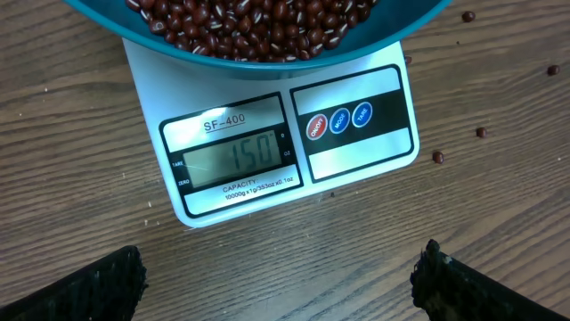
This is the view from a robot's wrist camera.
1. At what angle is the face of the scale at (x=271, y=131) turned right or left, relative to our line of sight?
6° right
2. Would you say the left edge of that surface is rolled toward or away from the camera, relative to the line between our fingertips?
Toward the camera
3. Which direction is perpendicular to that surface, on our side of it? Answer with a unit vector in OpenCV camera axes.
(0.15, 0.10, -0.98)
